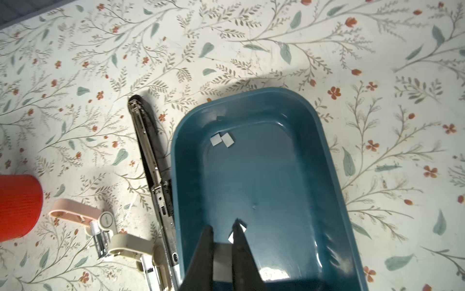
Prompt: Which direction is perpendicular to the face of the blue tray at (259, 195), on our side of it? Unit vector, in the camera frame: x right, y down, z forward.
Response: [-0.15, -0.14, -0.98]

